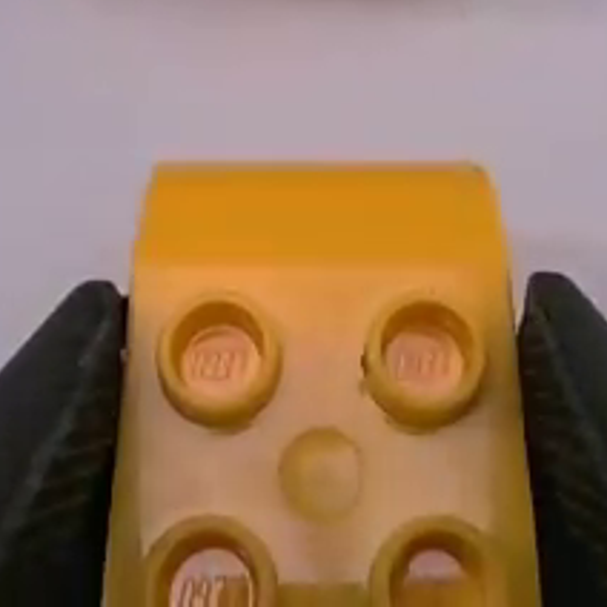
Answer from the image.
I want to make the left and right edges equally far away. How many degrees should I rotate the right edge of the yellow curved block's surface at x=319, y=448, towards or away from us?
turn it towards us by 2°
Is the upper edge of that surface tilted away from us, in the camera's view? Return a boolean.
true
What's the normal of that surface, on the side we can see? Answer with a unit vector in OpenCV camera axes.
x=0.02, y=-0.26, z=-0.96
